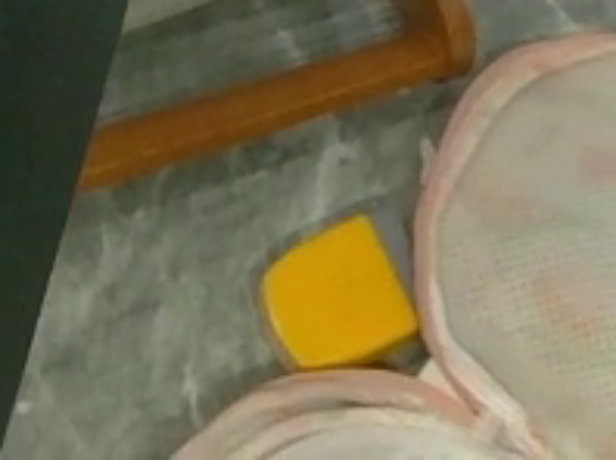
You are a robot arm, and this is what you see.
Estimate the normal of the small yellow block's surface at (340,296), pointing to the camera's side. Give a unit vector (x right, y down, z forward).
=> (0.03, -0.34, -0.94)
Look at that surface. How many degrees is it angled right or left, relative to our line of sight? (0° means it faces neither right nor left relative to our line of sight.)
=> 3° right
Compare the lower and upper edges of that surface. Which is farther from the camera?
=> the upper edge
